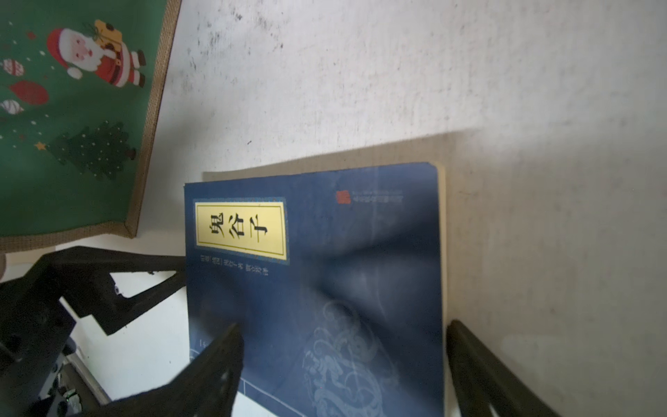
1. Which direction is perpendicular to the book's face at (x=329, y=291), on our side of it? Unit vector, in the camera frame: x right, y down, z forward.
(-0.50, 0.06, -0.87)
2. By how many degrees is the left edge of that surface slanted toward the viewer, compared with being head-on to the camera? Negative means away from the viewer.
-33
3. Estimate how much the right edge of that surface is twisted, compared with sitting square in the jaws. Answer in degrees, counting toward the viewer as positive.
28
